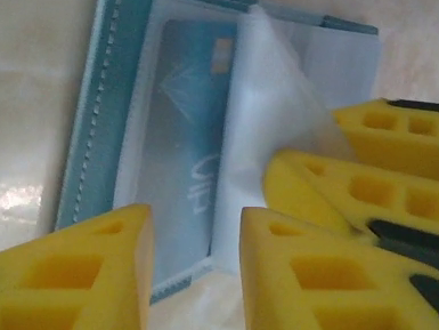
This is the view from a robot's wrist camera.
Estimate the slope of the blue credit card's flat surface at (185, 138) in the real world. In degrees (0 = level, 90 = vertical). 3°.
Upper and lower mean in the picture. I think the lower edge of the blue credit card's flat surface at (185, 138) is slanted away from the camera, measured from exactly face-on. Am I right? Yes.
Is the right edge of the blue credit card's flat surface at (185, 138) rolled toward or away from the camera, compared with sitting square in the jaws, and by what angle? Away from the camera by 43°.
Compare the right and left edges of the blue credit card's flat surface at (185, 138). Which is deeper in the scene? The right edge.
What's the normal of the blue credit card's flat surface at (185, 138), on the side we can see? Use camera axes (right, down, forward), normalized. [0.72, 0.35, -0.60]
